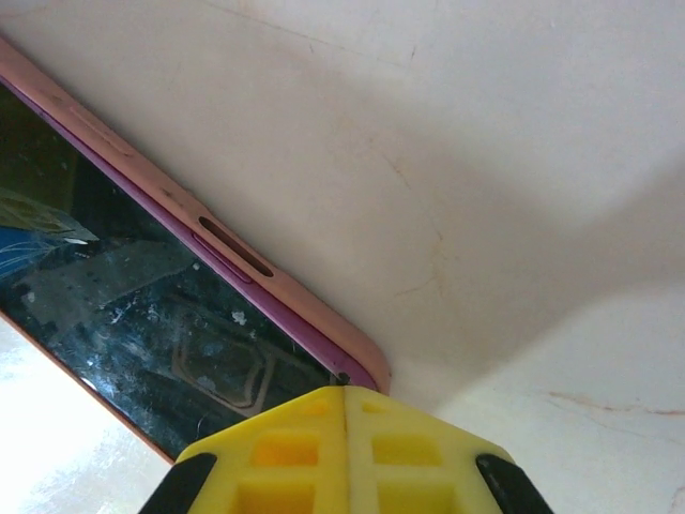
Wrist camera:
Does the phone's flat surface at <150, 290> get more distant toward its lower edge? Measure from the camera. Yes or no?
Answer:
yes
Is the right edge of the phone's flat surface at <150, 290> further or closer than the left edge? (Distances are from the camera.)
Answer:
closer
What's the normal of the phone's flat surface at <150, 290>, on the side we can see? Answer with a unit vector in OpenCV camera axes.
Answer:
x=-0.26, y=0.30, z=-0.92
